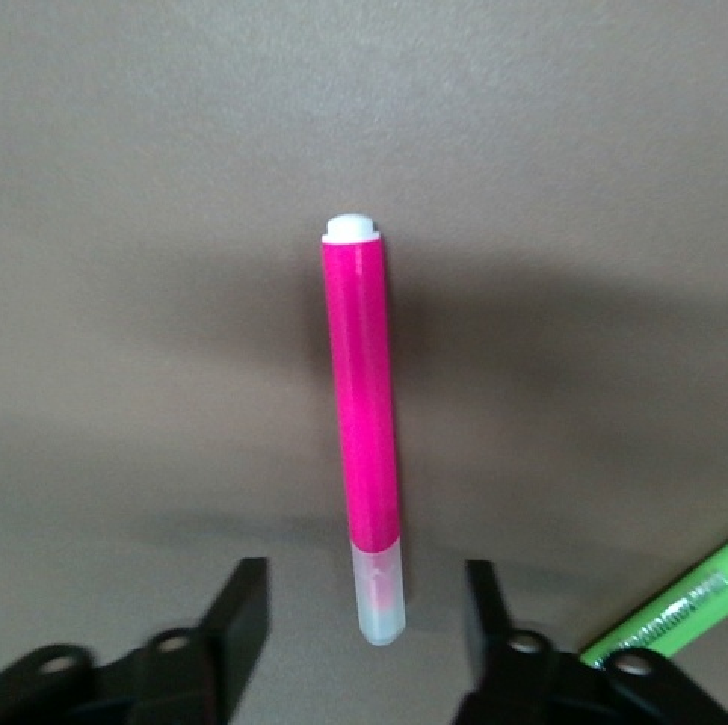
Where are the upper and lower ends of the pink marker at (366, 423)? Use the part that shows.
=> (349, 214) and (383, 645)
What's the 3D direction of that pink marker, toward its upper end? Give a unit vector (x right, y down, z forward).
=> [-0.07, -0.93, -0.35]
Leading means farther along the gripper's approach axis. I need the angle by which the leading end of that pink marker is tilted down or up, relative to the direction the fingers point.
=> down by 74 deg
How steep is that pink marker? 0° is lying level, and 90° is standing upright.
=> 2 deg
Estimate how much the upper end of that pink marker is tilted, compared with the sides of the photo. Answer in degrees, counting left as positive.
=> 4
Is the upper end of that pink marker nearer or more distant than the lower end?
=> nearer
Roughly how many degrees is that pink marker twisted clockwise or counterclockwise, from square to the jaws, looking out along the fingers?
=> counterclockwise by 2 deg
